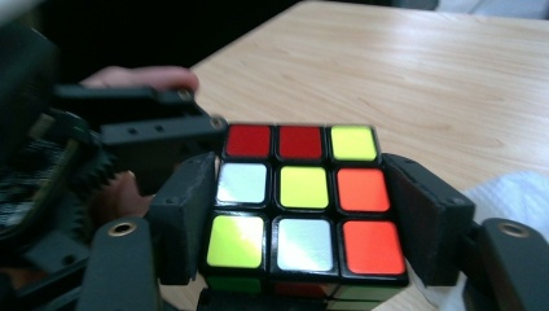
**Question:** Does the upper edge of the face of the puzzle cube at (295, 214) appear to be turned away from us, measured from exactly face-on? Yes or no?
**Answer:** yes

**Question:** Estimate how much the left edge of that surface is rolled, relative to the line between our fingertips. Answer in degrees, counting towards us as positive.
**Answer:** -3

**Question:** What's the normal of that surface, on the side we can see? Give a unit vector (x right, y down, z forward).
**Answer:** (-0.04, -0.61, -0.79)

